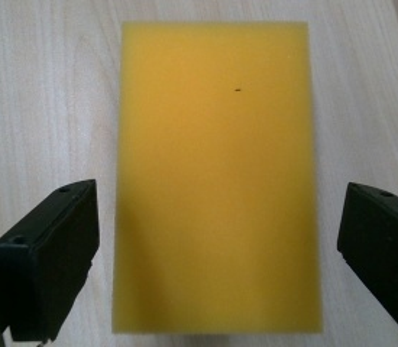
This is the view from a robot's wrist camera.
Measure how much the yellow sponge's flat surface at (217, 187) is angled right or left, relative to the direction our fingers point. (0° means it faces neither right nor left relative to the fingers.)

2 degrees left.

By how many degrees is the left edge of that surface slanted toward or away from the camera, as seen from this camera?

4 degrees toward the camera.

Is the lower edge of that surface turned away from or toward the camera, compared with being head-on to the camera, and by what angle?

4 degrees toward the camera.

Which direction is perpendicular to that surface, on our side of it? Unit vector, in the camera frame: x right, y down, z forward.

x=0.02, y=-0.11, z=-0.99

